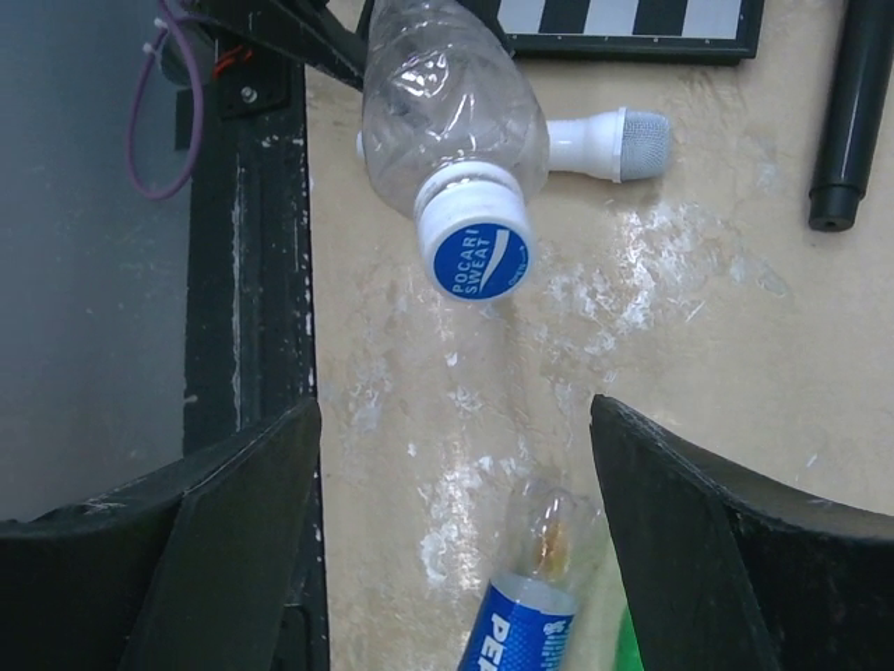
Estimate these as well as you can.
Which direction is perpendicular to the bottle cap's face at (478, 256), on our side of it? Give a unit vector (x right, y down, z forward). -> [0.06, 0.62, -0.78]
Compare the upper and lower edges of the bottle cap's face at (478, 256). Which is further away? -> lower
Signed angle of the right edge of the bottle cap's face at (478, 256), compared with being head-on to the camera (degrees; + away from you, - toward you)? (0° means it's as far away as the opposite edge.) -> 7
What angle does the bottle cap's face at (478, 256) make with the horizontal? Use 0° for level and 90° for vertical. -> 56 degrees
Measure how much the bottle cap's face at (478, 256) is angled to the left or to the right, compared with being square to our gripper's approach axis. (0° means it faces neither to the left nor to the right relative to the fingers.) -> right by 4 degrees
